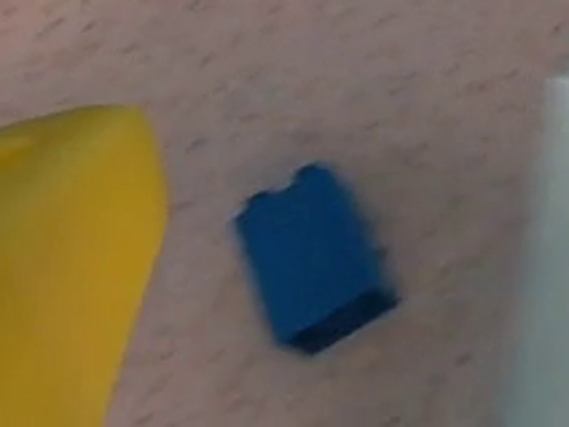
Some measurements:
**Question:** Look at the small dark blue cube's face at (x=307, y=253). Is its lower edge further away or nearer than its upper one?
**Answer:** nearer

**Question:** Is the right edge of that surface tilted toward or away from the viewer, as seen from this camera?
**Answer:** toward

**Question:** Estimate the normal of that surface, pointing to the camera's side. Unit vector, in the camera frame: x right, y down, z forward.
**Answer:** (-0.32, -0.24, -0.92)

